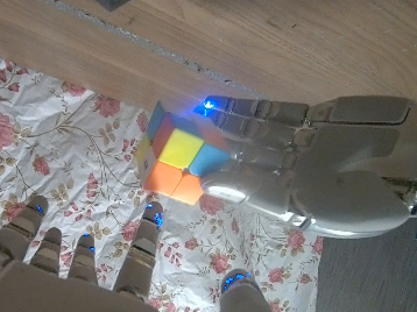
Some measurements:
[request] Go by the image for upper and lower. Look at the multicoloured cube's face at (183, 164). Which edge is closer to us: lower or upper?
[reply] Upper
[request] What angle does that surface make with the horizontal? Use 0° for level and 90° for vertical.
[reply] 59°
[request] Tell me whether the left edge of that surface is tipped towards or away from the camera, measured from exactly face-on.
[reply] Towards
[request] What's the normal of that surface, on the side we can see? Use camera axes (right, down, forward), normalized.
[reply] [0.33, 0.45, -0.83]
